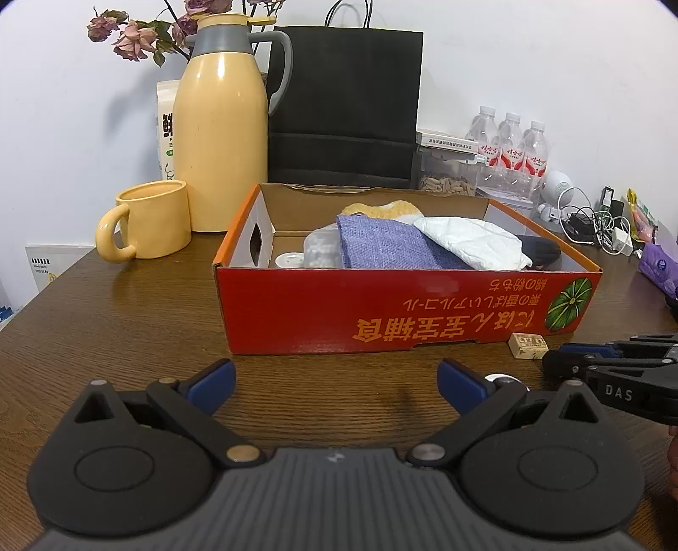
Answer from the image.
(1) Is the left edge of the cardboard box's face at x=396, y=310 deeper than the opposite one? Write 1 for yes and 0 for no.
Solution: 0
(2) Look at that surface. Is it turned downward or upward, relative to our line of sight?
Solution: Down
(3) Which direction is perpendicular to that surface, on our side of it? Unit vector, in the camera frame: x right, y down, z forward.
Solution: (0.12, 0.52, -0.84)
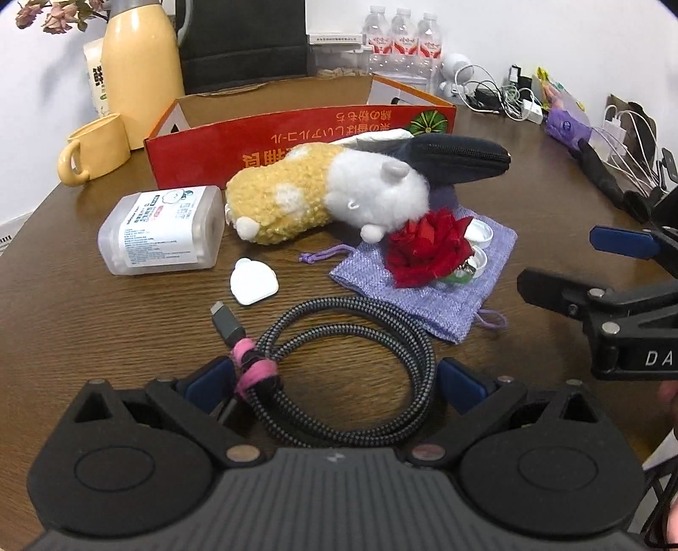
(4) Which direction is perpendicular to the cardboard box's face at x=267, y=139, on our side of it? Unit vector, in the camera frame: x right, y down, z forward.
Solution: (0.33, 0.69, -0.65)
